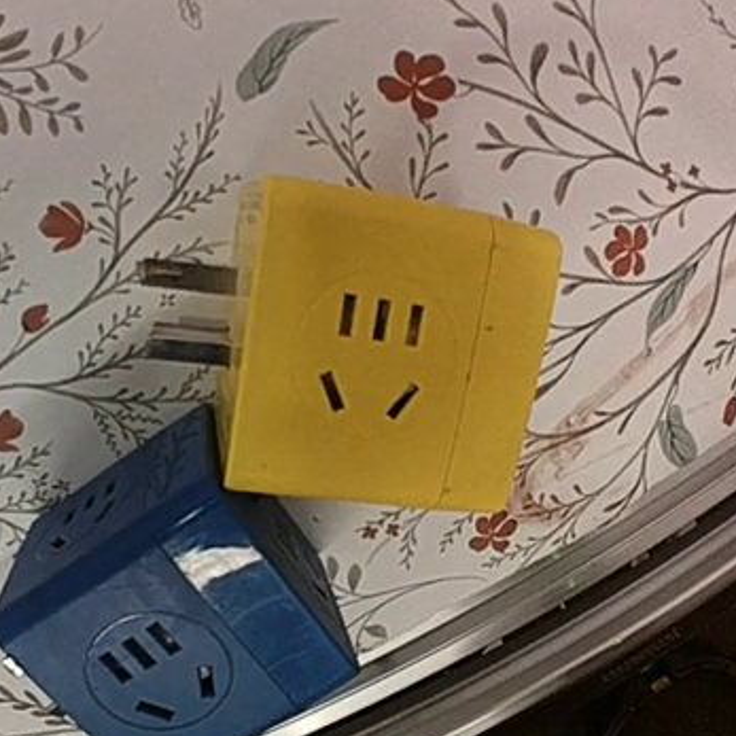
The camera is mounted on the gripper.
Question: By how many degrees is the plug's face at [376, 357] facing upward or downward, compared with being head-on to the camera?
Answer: 11 degrees down

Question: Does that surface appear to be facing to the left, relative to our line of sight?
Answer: No

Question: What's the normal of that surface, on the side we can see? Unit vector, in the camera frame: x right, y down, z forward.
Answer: x=0.24, y=0.21, z=-0.95

